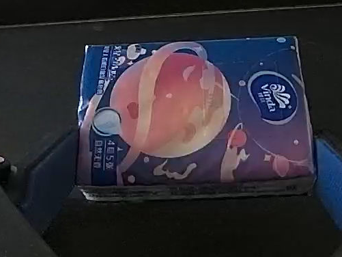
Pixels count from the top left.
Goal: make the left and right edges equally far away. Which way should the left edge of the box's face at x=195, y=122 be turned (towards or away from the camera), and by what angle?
turn it 2° towards the camera

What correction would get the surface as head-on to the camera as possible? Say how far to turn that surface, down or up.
turn it 20° down

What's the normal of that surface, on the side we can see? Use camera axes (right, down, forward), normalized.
[-0.08, -0.34, -0.94]

